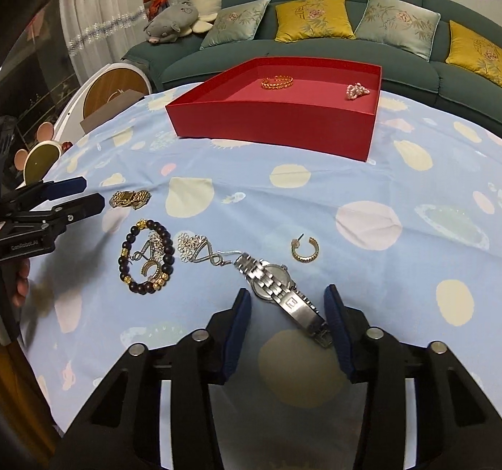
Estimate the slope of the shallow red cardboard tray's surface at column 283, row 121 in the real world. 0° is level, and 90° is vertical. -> 89 degrees.
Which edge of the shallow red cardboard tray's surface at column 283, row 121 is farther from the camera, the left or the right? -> Left.
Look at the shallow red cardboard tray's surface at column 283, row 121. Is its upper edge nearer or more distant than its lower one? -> Nearer.
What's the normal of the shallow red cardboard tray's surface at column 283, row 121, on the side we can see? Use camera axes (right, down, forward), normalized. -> (-0.45, 0.79, -0.42)
